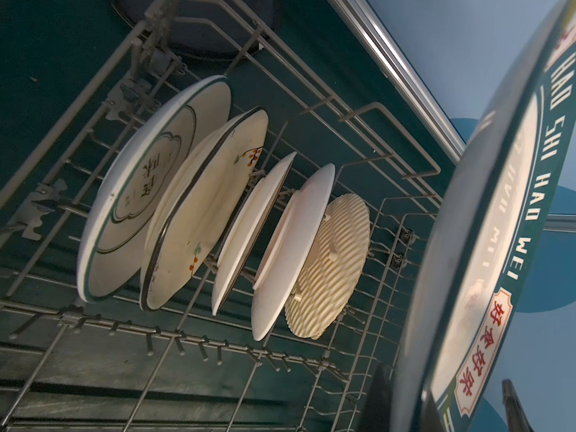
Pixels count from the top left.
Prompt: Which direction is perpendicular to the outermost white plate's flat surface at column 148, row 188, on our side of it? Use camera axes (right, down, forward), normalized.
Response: [0.90, 0.43, 0.00]

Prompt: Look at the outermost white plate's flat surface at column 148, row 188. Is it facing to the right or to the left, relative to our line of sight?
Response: to the right

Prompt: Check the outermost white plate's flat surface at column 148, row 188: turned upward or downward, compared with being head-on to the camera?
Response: downward

